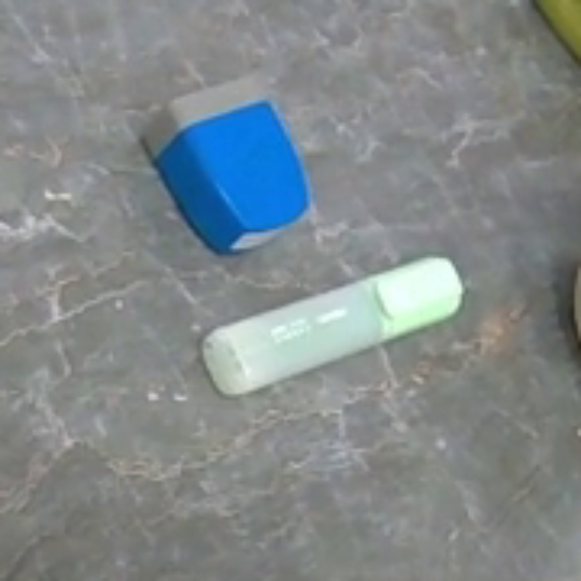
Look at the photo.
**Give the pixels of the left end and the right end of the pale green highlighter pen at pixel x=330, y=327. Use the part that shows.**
x=208, y=374 and x=461, y=277

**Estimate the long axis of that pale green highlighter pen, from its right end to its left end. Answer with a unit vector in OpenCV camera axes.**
[-0.69, 0.22, -0.69]

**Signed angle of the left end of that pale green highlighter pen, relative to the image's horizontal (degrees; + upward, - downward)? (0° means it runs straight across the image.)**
-21

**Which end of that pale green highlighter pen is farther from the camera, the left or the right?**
the right end

